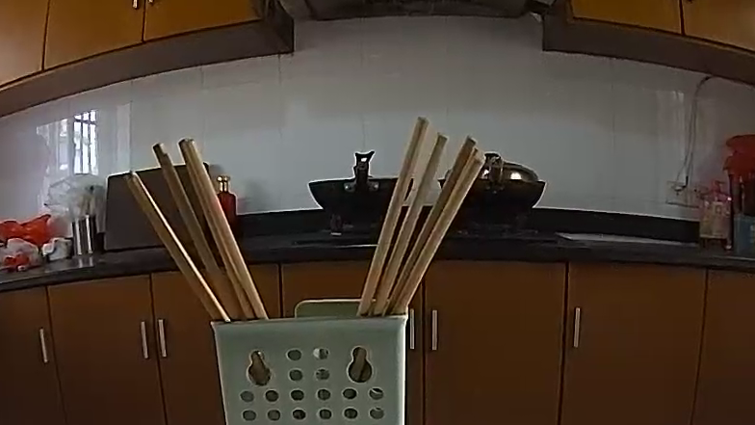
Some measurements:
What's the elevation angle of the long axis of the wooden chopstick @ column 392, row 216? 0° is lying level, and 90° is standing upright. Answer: 60°
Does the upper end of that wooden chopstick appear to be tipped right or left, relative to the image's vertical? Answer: Right
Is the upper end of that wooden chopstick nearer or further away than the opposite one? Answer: Nearer
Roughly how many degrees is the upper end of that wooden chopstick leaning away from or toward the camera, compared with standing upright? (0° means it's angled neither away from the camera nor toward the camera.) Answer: Toward by 27°
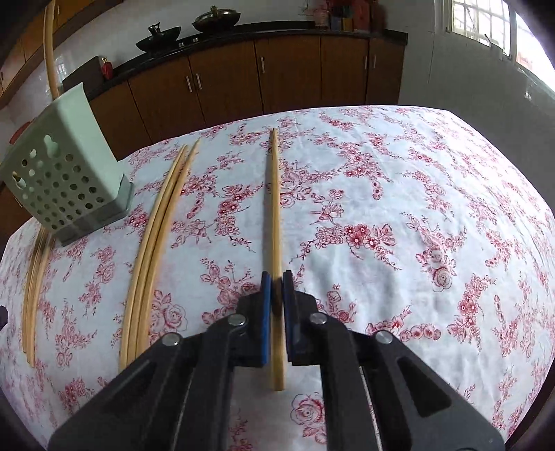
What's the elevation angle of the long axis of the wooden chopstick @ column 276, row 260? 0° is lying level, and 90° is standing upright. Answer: 1°
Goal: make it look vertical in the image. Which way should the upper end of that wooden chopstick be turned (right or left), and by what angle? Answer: Turn it right by 1°
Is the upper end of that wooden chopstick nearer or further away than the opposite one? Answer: Further away
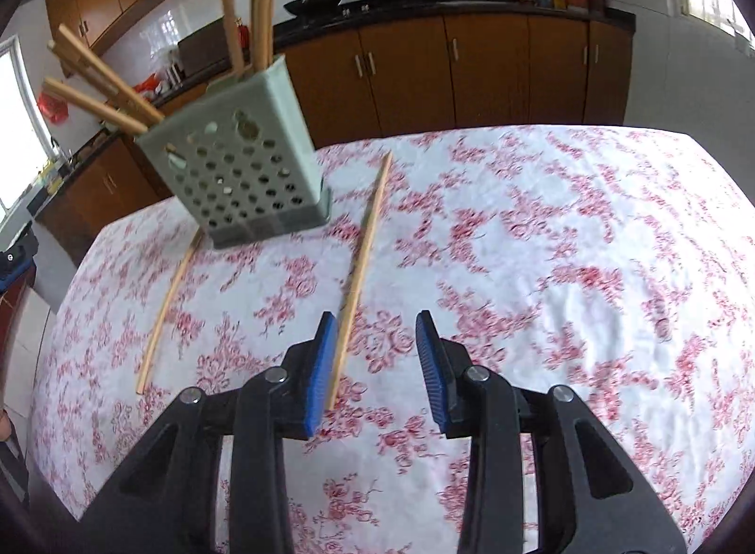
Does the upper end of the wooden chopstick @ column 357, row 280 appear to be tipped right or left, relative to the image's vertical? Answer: Right
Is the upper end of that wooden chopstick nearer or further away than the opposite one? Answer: Further away
